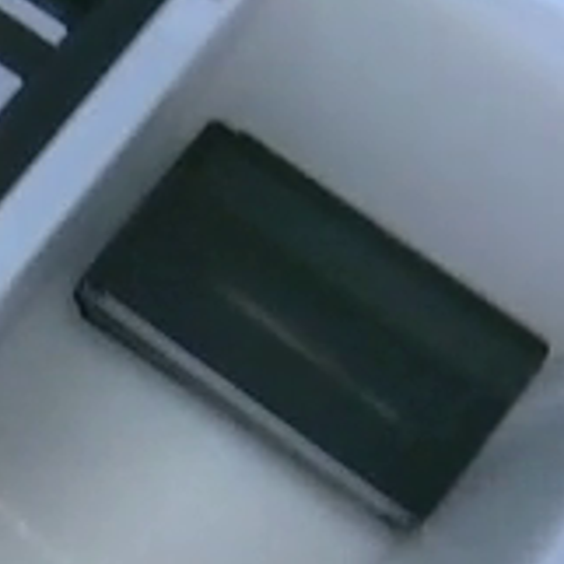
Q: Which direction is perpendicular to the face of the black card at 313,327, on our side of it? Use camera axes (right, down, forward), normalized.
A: (0.36, -0.35, -0.86)
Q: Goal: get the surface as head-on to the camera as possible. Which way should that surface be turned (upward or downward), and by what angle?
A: turn it down by 21 deg
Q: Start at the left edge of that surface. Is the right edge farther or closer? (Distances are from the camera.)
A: farther
